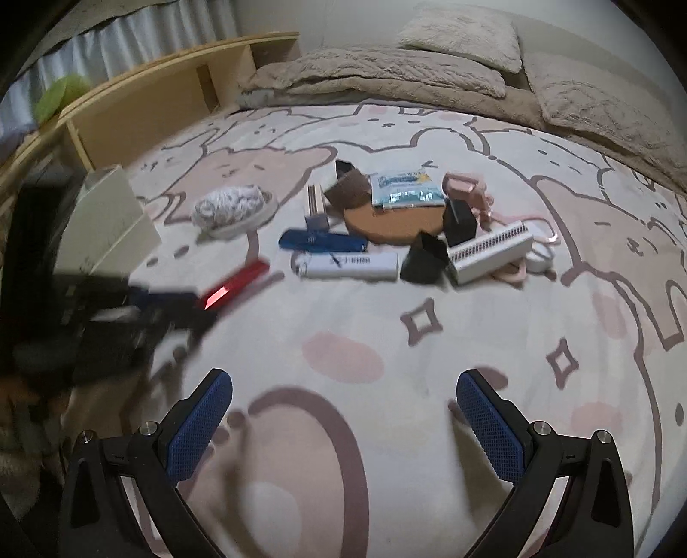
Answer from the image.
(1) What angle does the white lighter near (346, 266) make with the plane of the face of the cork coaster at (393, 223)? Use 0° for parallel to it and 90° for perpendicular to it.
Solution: 2 deg
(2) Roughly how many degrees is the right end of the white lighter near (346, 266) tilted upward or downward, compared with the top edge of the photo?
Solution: 1 deg up
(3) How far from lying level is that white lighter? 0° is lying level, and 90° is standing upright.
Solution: 3 deg
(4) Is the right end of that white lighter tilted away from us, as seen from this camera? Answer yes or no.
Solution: no
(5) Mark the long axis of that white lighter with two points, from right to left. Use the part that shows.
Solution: (398, 266) and (295, 267)
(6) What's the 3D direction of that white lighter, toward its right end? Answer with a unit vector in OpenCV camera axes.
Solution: (0.97, 0.00, -0.25)
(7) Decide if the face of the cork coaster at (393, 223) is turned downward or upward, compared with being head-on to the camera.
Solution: up
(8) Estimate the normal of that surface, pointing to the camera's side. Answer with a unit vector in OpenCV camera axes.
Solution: (-0.16, -0.68, -0.72)
